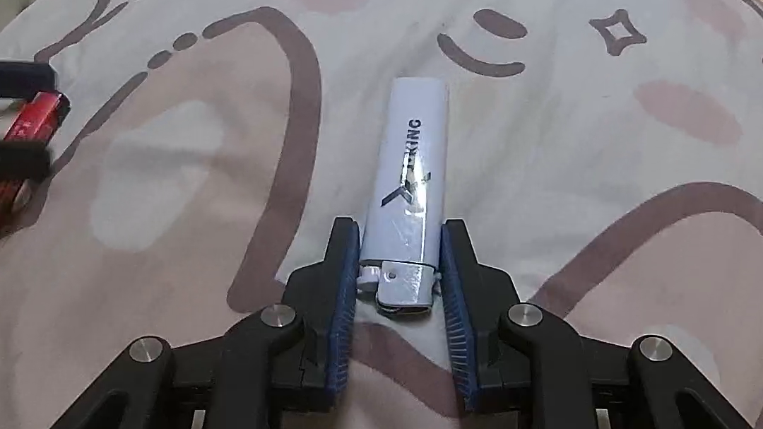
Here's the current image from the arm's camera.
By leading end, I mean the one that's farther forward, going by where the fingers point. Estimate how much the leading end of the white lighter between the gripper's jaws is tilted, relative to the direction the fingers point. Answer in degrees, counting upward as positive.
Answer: 35
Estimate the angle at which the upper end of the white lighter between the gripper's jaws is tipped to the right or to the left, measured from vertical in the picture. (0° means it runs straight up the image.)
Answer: to the right by 6°
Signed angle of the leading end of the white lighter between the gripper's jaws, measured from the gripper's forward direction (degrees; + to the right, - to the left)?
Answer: 7
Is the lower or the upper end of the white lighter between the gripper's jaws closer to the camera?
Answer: the lower end
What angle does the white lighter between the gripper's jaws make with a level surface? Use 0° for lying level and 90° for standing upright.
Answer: 0°
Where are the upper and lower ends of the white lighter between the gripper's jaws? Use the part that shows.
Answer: column 420, row 77 and column 395, row 314
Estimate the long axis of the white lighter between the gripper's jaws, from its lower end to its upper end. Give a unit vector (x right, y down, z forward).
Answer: x=0.12, y=-0.87, z=0.47
